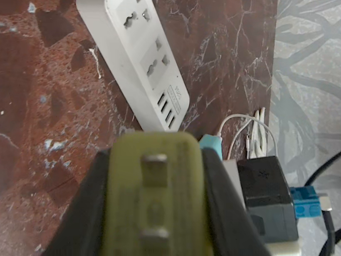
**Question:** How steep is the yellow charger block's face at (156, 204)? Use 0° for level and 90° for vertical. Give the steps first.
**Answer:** Normal (right, down, forward): [0.03, -0.32, -0.95]
Up: [0.84, 0.22, -0.50]
Result: 64°

